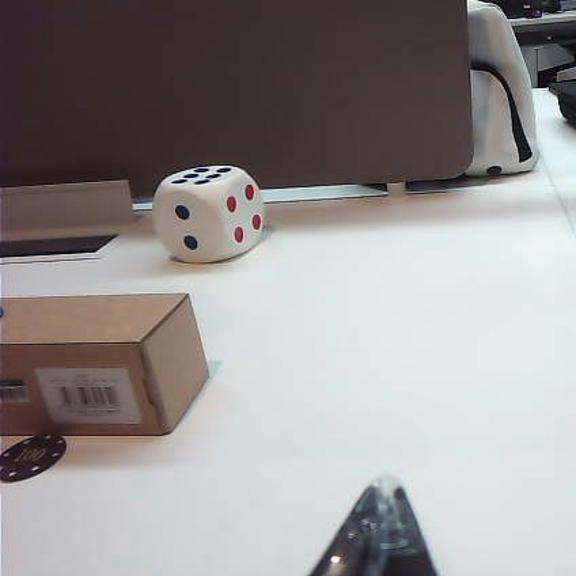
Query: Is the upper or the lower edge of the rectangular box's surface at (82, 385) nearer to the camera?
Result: the upper edge
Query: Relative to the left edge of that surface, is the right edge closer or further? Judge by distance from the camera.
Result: closer
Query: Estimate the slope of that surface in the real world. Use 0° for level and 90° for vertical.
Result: 87°
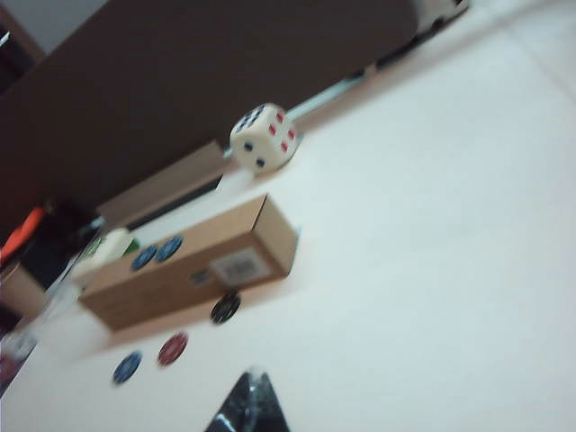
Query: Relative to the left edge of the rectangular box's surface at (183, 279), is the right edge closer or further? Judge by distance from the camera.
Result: closer
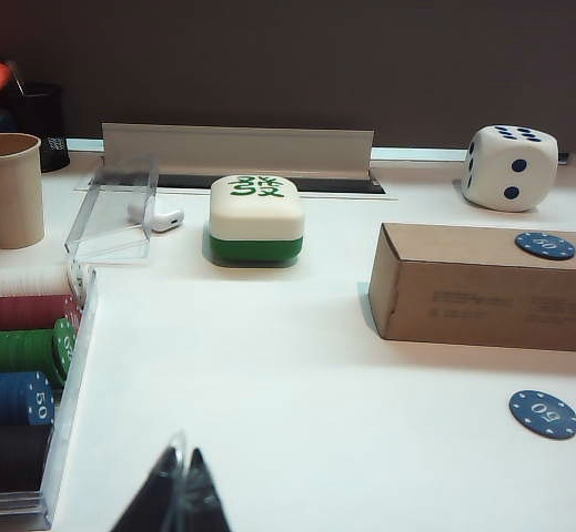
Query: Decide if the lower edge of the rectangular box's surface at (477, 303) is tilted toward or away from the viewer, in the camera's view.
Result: away from the viewer
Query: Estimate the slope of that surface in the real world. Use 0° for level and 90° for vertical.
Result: 88°
